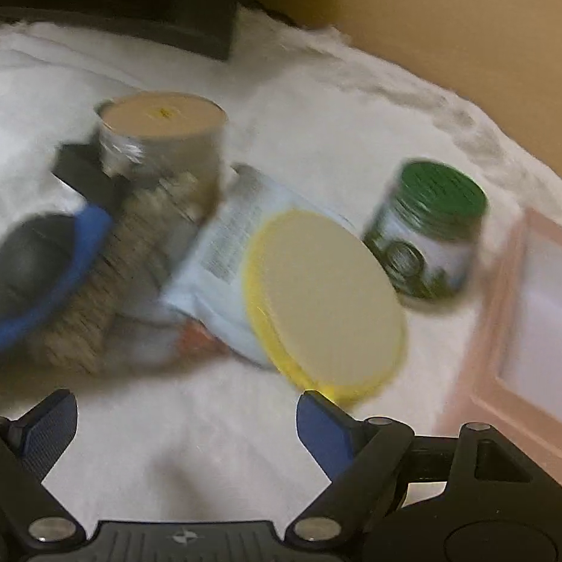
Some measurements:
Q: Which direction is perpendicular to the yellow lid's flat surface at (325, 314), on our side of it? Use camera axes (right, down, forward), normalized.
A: x=0.54, y=-0.37, z=-0.76
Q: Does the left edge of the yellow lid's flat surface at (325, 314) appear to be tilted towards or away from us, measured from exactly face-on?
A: towards us
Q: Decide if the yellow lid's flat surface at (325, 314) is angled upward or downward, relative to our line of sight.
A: upward
